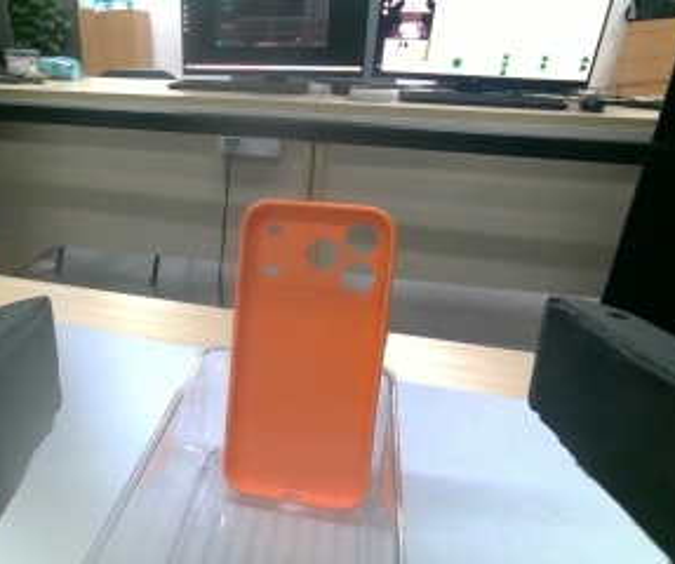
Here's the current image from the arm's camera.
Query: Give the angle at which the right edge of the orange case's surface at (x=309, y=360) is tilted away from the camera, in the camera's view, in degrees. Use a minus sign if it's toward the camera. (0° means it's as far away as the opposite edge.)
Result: -4
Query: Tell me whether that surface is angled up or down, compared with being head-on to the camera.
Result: down
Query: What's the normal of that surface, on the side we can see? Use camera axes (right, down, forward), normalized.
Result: (-0.01, 0.08, -1.00)
